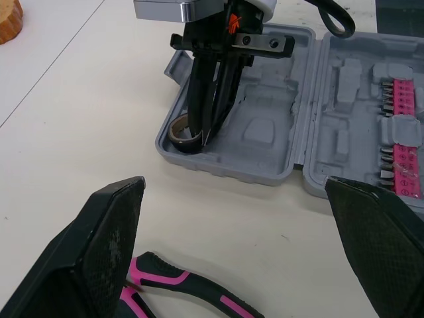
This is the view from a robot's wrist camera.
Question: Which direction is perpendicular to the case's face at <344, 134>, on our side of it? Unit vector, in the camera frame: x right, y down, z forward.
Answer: (-0.12, -0.49, -0.86)

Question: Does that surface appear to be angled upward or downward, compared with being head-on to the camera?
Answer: up

